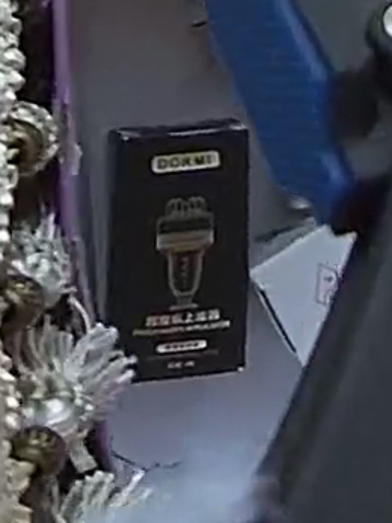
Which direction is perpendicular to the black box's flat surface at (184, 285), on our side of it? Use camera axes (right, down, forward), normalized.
(0.14, 0.19, -0.97)
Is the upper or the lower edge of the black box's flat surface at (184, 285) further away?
lower
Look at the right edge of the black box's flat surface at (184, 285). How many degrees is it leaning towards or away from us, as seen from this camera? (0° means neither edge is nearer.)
8° away
